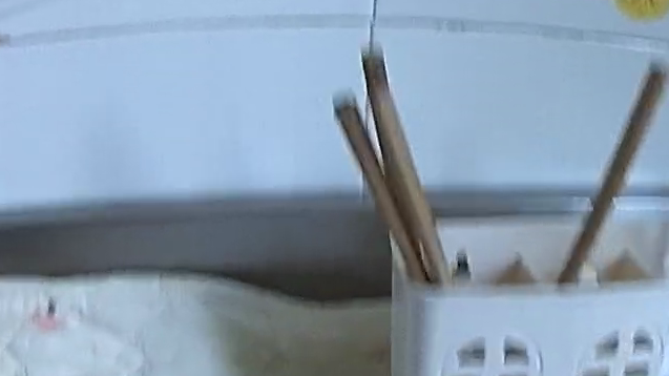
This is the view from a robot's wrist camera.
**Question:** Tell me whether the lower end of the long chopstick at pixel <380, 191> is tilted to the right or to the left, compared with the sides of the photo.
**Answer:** Right

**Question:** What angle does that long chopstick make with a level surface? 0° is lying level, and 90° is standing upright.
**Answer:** 63 degrees

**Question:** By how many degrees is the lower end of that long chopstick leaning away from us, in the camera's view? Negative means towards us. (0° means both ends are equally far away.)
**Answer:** 39

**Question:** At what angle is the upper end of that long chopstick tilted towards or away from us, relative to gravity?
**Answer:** Towards by 18 degrees

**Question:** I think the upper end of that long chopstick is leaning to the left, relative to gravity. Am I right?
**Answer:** Yep

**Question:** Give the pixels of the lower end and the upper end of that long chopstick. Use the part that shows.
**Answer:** <423, 285> and <339, 96>

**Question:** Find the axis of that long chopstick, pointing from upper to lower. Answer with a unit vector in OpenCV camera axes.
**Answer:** x=0.37, y=0.72, z=0.59

